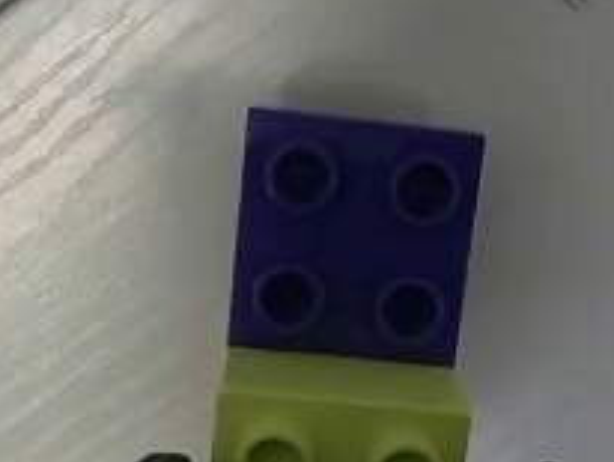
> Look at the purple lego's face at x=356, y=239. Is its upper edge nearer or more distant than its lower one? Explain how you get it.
Normal (right, down, forward): [-0.01, 0.16, -0.99]
Result: Nearer
